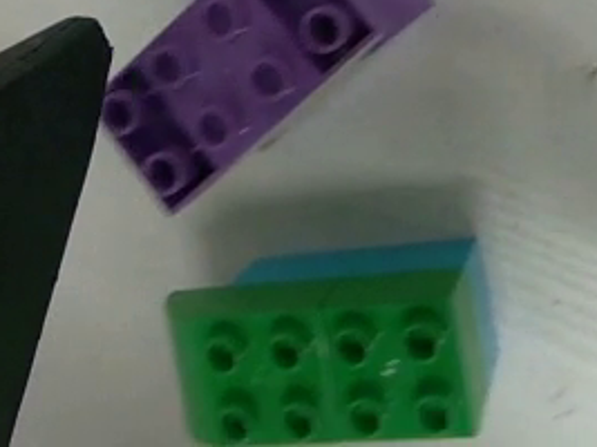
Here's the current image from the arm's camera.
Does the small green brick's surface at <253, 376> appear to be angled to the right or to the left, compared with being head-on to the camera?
To the left
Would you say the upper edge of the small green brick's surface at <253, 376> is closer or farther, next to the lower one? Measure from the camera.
Closer
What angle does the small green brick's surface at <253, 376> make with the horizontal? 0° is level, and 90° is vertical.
3°
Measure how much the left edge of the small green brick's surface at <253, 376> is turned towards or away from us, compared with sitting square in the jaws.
Away from us by 16°
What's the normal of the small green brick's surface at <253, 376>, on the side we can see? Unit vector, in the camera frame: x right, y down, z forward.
[-0.37, 0.28, -0.89]
